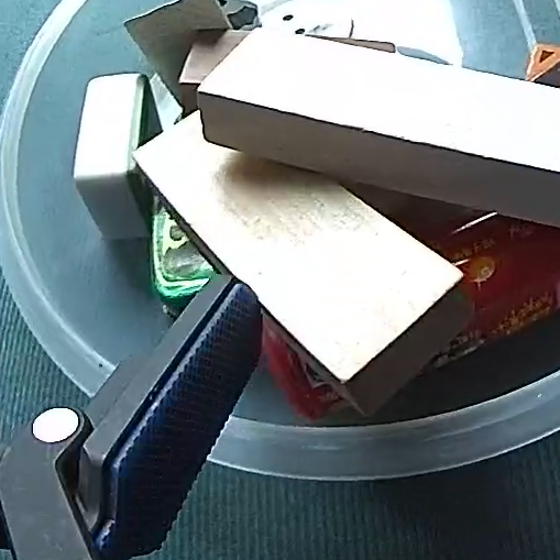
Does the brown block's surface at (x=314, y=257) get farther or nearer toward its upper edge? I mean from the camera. Farther
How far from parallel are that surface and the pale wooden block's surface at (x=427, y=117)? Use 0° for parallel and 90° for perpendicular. 11°
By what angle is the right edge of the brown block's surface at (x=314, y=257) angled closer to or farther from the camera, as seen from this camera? Closer to the camera by 20°
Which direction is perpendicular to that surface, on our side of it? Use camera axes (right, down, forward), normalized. [-0.32, -0.50, -0.80]
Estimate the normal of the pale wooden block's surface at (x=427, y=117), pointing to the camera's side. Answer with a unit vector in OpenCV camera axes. [-0.14, -0.53, -0.84]
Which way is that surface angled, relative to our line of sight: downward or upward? Upward
